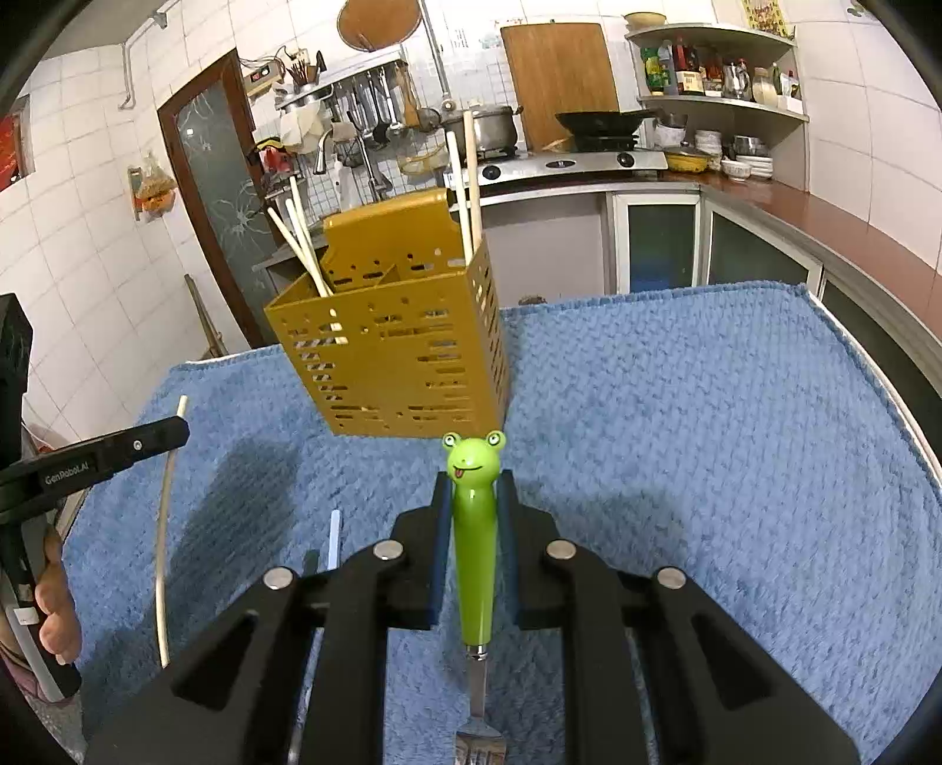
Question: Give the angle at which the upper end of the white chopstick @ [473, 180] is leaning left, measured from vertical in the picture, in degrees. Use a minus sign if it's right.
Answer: 4

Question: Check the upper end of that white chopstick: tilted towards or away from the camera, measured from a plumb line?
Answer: Away

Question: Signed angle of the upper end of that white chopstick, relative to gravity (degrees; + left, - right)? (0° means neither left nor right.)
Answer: -8

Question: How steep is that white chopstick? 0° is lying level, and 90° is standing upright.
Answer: 75 degrees

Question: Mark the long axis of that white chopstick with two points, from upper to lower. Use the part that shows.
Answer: [468, 110] and [478, 252]

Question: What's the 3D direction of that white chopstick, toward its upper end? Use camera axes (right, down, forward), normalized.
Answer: x=-0.07, y=-0.89, z=-0.46

